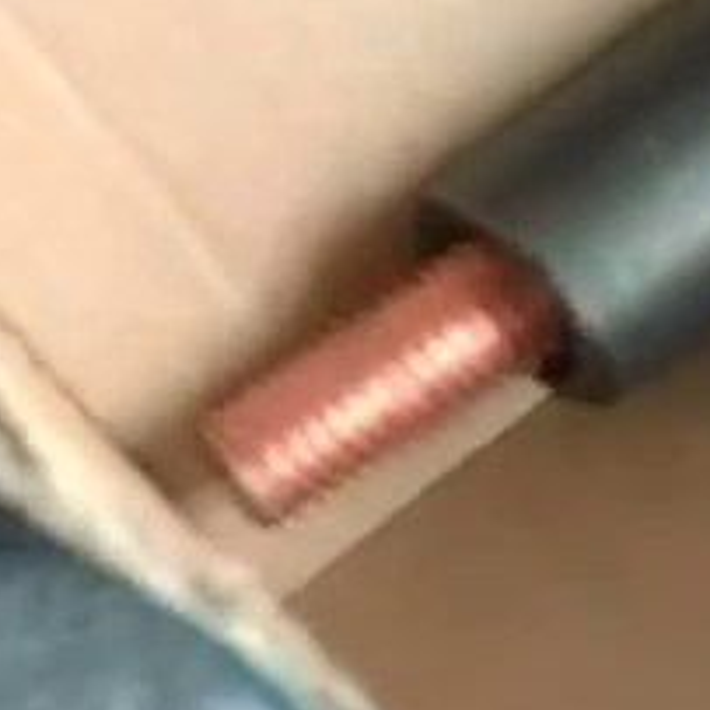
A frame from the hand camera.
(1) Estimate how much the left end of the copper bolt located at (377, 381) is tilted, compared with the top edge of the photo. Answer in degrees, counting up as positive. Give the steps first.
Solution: Ends: left (227, 478); right (538, 276)
Result: -33
